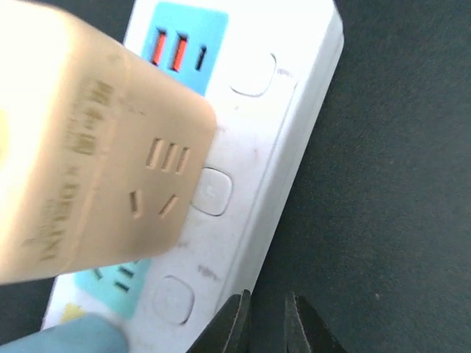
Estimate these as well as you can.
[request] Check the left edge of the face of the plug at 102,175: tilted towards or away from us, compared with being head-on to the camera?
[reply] Towards
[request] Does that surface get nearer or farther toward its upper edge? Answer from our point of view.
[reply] Nearer
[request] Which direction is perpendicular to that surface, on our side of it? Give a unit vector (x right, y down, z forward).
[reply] [0.84, 0.34, -0.42]
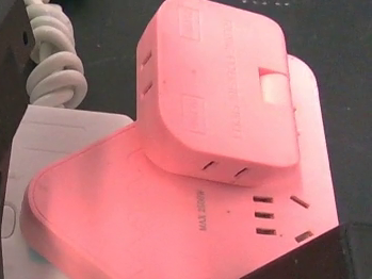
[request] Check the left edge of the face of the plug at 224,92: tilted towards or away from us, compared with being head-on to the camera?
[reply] Towards
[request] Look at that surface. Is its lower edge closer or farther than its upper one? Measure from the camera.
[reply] Closer
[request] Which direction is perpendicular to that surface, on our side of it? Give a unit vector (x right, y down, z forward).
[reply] [0.48, -0.48, -0.73]
